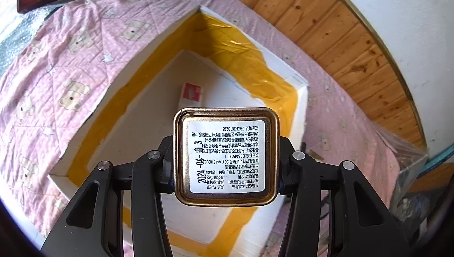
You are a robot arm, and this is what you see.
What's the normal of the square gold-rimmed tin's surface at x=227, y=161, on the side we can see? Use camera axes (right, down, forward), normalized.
(0.06, 0.02, -1.00)

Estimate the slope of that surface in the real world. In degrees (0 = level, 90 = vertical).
24°

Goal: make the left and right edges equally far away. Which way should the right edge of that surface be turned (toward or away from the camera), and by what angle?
turn it 4° toward the camera

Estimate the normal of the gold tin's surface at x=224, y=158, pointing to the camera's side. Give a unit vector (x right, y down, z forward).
(0.06, 0.02, -1.00)

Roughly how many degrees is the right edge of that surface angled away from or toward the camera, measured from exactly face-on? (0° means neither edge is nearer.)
3° away

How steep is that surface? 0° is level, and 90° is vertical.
25°

